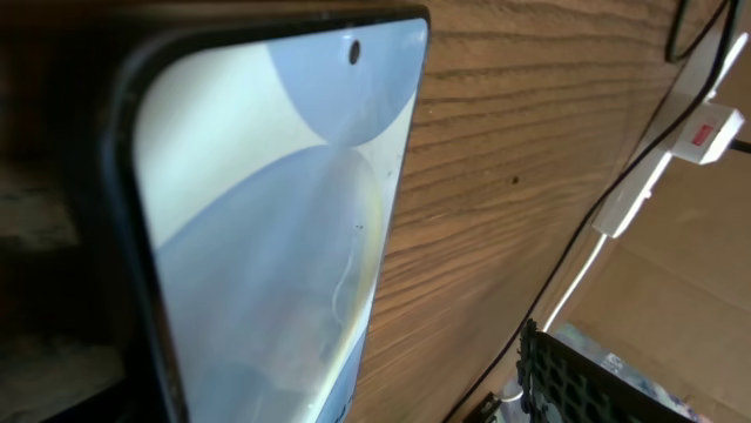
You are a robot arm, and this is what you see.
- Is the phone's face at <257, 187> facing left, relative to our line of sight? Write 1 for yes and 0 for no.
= 0
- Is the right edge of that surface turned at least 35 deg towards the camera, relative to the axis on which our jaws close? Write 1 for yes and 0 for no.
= 0
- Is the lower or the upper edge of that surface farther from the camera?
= lower
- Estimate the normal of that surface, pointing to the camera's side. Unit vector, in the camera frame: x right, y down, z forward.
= [0.75, 0.42, -0.51]
